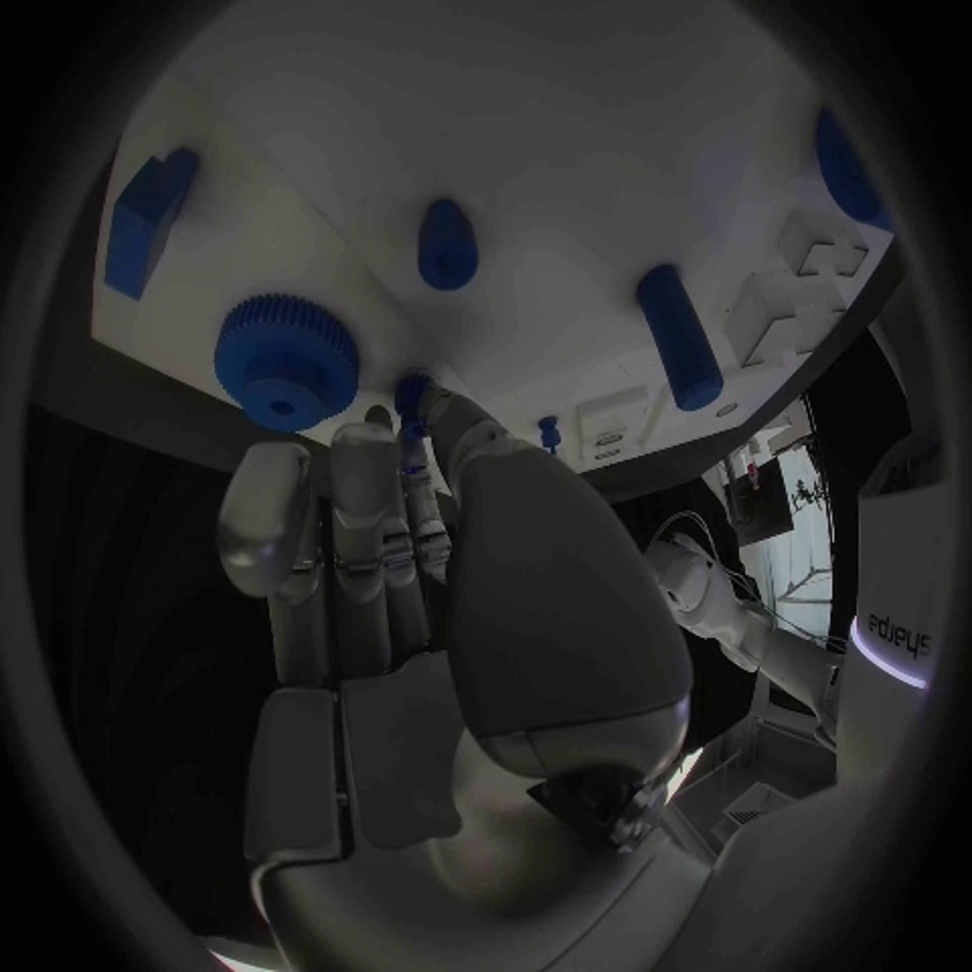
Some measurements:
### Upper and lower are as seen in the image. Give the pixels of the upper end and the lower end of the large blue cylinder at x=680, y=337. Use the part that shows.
x=650, y=272 and x=705, y=406

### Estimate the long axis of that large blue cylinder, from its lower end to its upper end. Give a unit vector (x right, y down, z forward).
x=-0.18, y=-0.96, z=0.23

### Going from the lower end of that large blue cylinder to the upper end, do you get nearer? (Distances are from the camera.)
nope

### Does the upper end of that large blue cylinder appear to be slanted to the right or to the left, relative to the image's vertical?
left

